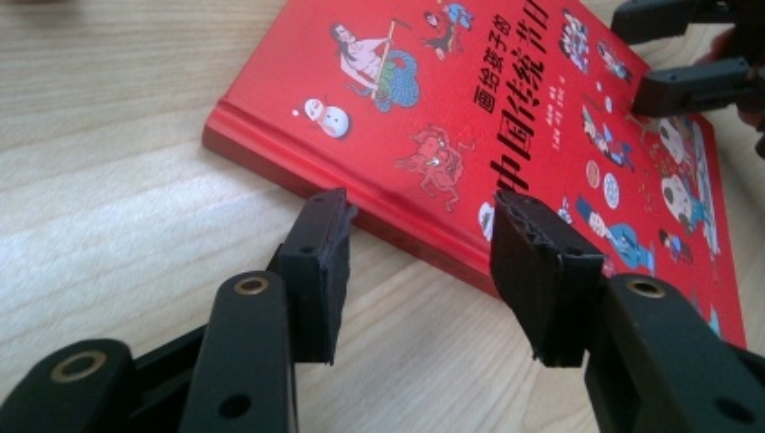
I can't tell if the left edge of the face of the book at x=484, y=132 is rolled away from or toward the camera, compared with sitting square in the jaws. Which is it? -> Toward
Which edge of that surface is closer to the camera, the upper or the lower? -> Lower
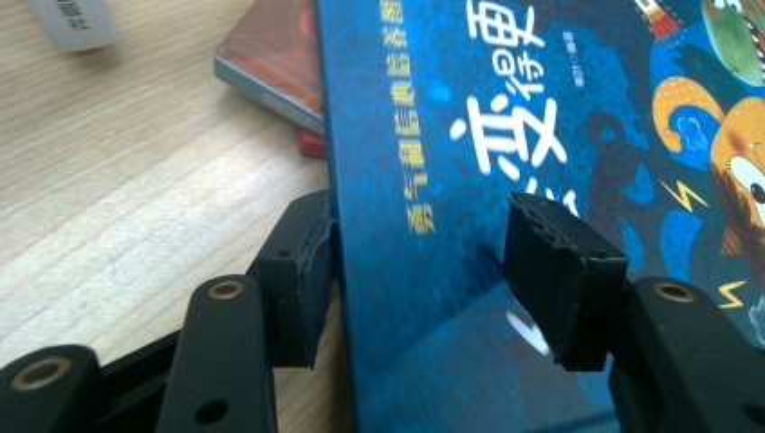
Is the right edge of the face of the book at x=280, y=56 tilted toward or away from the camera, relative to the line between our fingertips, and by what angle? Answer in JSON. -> {"direction": "away", "degrees": 18}
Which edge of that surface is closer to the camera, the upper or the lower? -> Lower
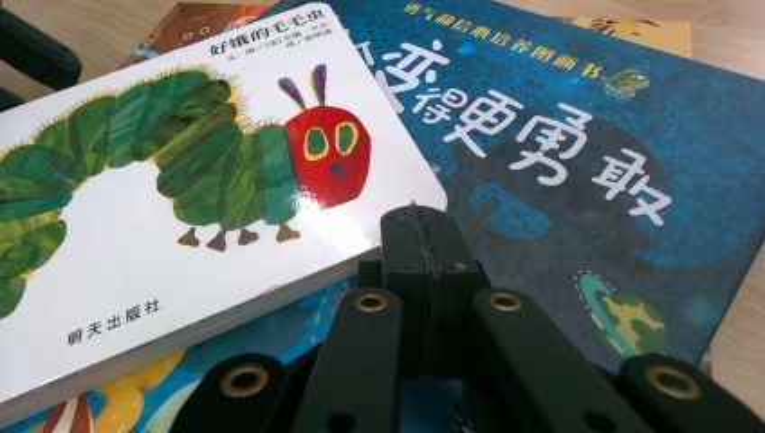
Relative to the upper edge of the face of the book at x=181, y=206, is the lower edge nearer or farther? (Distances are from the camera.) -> Nearer
